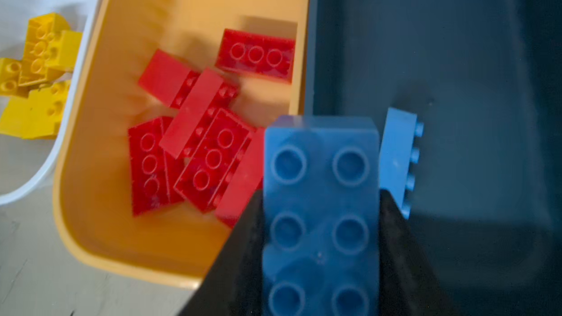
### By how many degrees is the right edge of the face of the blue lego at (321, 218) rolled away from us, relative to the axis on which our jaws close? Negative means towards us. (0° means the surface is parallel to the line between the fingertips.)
0

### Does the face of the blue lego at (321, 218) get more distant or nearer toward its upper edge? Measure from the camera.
nearer

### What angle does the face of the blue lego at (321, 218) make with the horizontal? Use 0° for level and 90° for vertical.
17 degrees

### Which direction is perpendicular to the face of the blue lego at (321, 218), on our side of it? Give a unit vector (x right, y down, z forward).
(-0.13, 0.25, -0.96)

